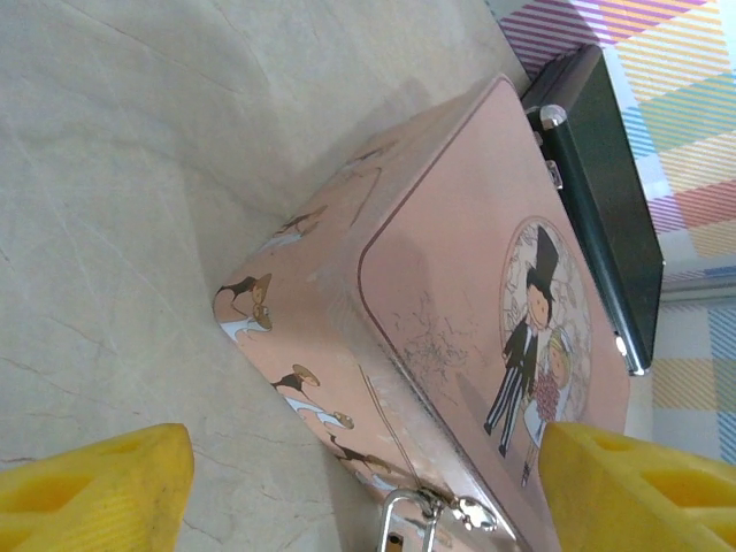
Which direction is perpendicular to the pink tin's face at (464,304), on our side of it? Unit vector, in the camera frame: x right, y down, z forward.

[0.72, -0.13, -0.68]

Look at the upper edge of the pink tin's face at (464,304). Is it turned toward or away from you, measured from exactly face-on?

away

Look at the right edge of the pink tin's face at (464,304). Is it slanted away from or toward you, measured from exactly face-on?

away

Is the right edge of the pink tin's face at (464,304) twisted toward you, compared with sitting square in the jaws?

no

